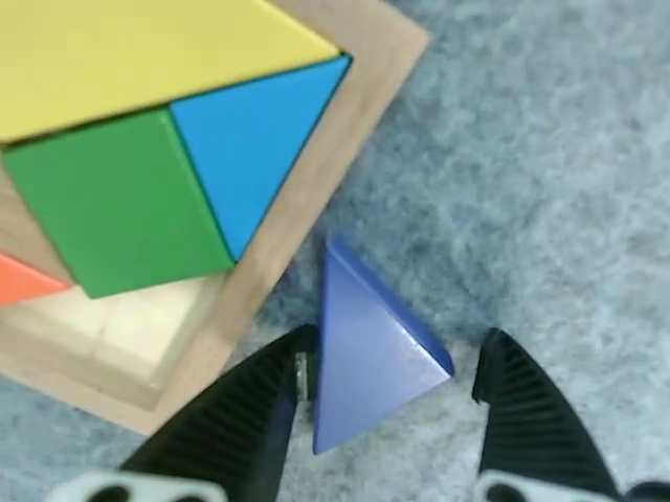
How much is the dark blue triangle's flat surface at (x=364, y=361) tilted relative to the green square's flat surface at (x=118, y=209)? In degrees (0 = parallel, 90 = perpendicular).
7°
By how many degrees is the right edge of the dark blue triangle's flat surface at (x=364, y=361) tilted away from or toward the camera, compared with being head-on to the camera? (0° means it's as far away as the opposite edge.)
5° toward the camera
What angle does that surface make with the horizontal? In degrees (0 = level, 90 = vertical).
6°
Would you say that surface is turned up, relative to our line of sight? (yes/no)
no
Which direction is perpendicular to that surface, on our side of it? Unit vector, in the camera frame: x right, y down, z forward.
(-0.13, 0.38, -0.92)
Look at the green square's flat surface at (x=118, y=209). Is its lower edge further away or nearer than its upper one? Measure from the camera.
further away
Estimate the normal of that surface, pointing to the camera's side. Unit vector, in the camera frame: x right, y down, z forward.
(-0.03, 0.44, -0.90)
